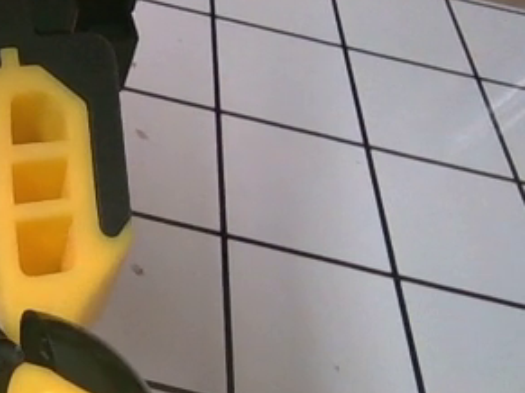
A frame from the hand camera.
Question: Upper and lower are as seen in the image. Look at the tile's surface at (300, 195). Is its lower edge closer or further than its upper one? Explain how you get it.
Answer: Normal (right, down, forward): x=0.43, y=-0.58, z=-0.69
Result: Closer.

